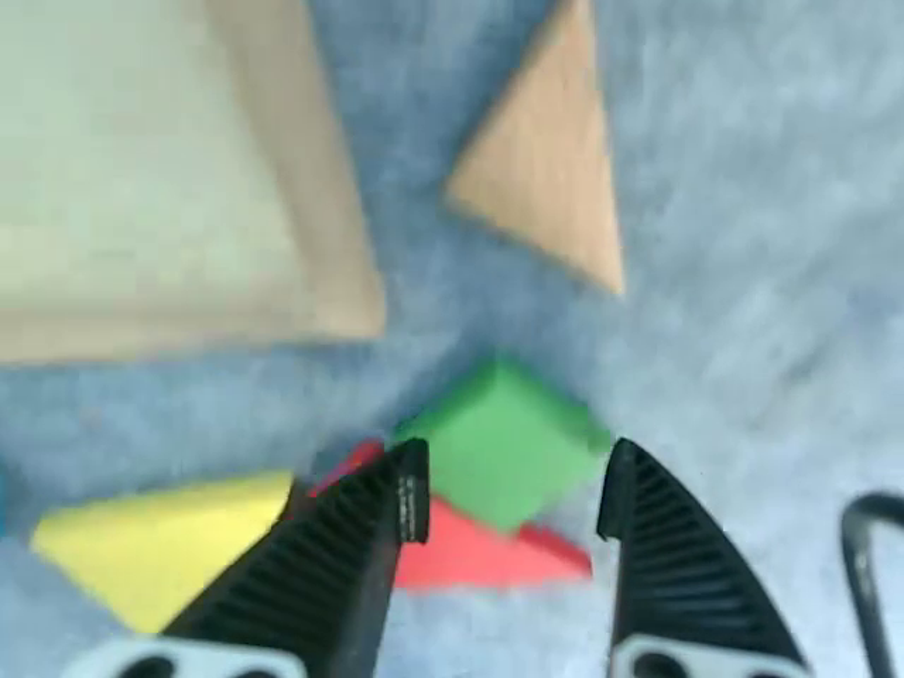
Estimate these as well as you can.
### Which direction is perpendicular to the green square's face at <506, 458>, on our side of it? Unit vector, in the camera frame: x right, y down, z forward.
[-0.09, 0.59, -0.80]

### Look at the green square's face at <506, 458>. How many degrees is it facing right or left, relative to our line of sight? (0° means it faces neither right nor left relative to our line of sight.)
2° left

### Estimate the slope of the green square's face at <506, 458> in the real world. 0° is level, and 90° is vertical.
4°

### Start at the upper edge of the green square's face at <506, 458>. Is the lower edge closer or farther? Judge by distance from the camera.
Farther

